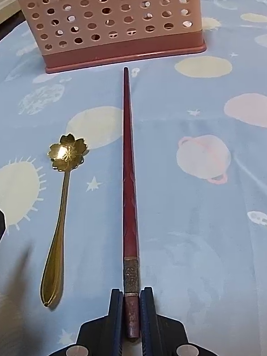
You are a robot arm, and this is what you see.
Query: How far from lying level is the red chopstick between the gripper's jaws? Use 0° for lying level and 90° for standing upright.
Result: 0°
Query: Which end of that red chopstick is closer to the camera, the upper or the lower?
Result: the lower end
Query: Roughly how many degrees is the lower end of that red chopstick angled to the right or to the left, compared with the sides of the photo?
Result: 2° to the right
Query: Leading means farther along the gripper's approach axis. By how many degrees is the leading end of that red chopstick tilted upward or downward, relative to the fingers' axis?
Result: 44° upward
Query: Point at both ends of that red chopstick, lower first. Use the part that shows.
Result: (x=133, y=342) and (x=126, y=67)
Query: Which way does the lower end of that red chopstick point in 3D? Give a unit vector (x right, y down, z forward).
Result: (0.03, 0.75, -0.66)
